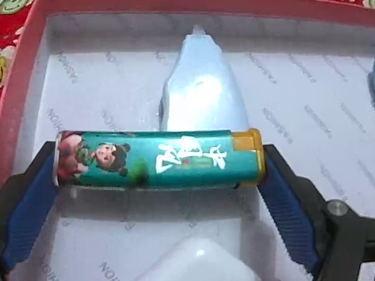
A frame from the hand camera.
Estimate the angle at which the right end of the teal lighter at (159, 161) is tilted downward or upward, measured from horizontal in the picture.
0°
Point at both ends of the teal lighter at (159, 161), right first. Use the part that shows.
(264, 158) and (54, 156)
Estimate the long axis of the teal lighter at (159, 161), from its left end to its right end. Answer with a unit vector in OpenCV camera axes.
[1.00, 0.00, 0.08]
